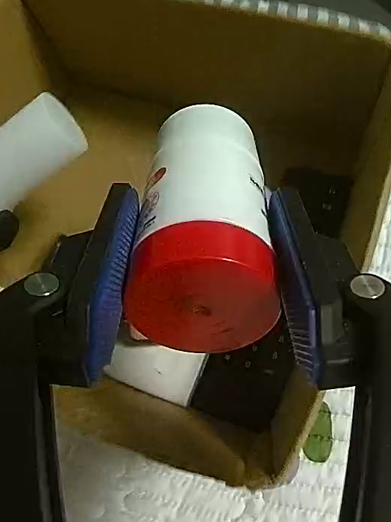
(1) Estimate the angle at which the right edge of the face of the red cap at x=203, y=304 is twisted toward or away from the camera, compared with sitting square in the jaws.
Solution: toward by 1°
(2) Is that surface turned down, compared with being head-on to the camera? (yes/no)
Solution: yes
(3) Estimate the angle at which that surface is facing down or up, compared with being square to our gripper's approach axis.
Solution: down by 7°
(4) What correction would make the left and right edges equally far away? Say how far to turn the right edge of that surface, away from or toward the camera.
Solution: turn it away from the camera by 2°
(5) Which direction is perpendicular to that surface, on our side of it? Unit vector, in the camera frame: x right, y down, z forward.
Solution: [-0.03, 0.70, -0.72]
